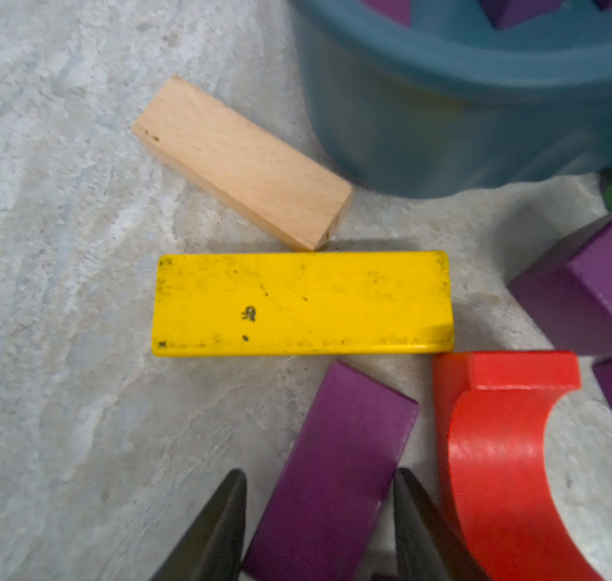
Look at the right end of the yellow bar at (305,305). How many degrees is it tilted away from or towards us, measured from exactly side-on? towards by 5°
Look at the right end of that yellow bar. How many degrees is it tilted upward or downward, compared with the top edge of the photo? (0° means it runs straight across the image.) up by 1°
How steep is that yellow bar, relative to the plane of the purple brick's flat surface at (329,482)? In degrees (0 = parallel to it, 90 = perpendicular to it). 0°
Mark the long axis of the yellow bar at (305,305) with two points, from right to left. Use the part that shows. (452,303) and (152,308)
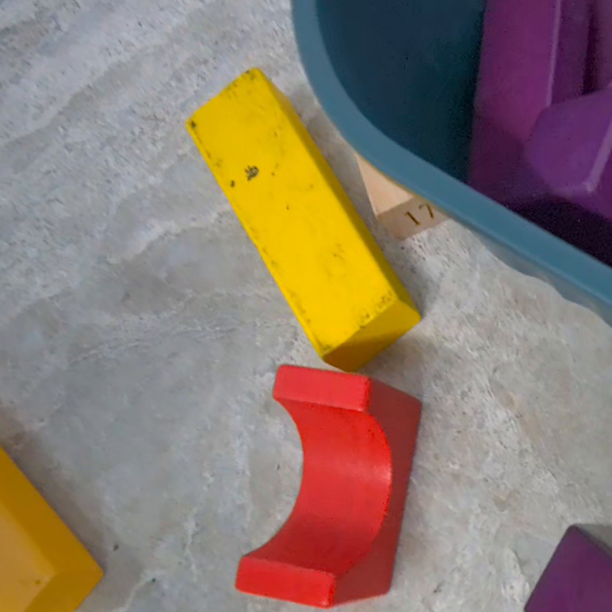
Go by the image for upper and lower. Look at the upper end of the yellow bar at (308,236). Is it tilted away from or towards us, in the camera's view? away
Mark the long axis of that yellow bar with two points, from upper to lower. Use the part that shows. (218,80) and (379,358)
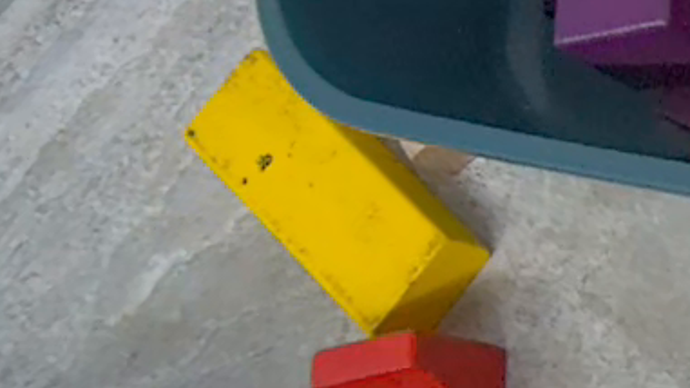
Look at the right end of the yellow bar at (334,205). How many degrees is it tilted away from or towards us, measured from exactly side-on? towards by 44°
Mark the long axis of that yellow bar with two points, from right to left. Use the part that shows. (450,314) and (206,84)
